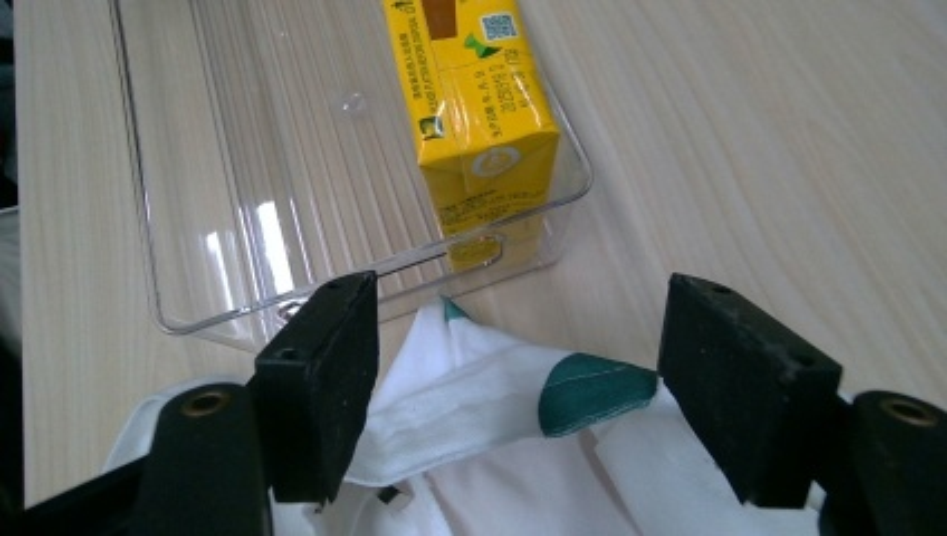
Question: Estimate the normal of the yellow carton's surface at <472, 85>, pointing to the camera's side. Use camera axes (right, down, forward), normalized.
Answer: x=-0.06, y=-0.28, z=-0.96

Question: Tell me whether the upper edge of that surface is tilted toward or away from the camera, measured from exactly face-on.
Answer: away from the camera

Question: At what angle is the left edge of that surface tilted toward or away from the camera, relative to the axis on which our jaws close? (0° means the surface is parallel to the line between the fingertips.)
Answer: away from the camera by 4°

